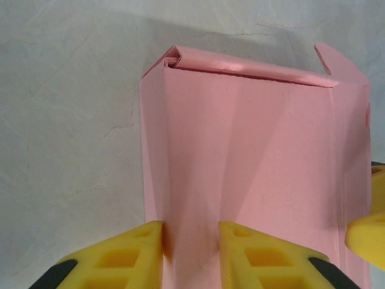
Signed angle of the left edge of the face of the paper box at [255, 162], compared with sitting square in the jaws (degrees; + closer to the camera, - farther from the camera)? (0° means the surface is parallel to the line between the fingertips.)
30
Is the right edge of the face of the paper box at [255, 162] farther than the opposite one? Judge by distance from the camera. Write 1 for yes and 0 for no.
1
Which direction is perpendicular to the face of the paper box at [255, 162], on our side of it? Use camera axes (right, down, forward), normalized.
(0.51, -0.02, -0.86)
